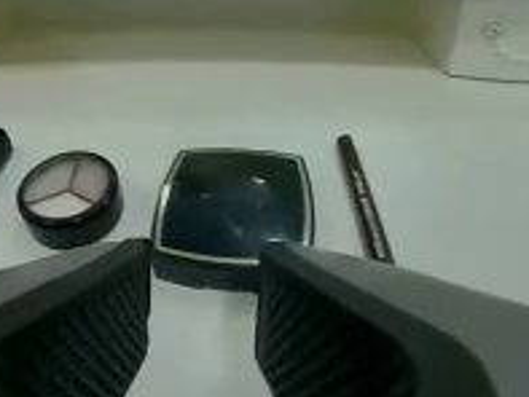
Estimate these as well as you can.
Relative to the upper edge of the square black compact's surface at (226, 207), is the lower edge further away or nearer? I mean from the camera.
Nearer
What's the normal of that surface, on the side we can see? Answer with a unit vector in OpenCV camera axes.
[0.04, -0.64, -0.76]
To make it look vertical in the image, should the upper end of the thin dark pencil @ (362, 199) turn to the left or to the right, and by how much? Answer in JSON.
{"turn": "right", "degrees": 17}
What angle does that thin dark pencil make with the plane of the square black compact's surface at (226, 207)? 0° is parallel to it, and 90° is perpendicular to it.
1 deg
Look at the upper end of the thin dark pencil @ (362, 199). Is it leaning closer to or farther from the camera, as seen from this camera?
Farther
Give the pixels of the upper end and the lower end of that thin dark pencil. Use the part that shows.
(342, 136) and (383, 265)
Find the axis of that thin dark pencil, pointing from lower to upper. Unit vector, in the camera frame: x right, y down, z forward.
[-0.07, -0.78, 0.63]
